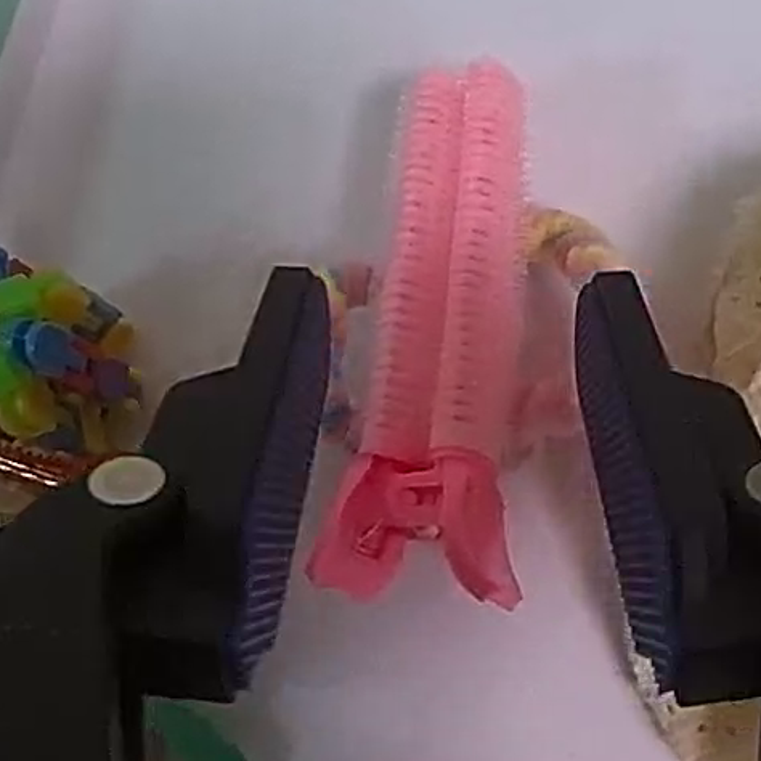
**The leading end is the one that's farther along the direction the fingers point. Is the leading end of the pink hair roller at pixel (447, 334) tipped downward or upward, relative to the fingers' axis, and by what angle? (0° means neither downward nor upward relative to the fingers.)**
up by 39°

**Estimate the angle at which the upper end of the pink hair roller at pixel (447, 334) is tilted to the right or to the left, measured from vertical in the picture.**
right by 7°

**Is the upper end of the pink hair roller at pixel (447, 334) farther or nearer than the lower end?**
farther

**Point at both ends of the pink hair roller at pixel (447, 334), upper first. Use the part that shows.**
(477, 59) and (415, 606)

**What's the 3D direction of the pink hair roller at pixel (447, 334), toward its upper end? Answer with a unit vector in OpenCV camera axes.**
x=0.14, y=-0.95, z=0.28

